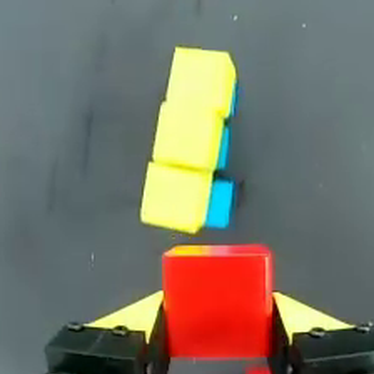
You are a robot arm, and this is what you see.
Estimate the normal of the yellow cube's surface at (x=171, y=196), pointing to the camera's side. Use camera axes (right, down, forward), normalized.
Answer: (-0.20, 0.00, -0.98)
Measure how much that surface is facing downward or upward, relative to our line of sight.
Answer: downward by 2 degrees
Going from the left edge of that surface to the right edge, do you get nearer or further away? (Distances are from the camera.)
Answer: nearer
